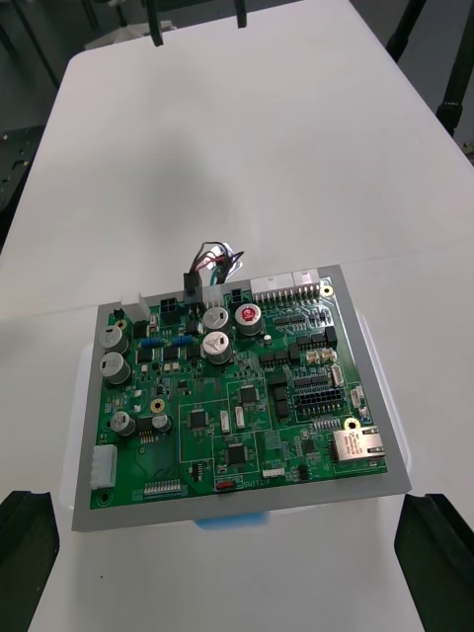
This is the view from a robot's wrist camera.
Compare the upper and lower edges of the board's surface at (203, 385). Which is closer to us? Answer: lower
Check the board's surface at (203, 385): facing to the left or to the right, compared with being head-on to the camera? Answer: left
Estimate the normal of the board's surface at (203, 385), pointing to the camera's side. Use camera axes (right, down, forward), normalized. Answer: x=-0.15, y=-0.54, z=-0.83
